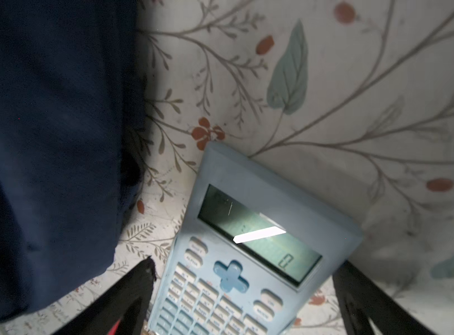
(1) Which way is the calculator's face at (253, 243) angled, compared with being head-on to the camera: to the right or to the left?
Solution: Left.
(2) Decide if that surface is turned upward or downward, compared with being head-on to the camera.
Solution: Down.
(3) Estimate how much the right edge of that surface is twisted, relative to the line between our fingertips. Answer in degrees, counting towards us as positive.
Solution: 20
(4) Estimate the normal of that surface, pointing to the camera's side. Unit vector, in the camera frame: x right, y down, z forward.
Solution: (-0.42, 0.28, -0.87)
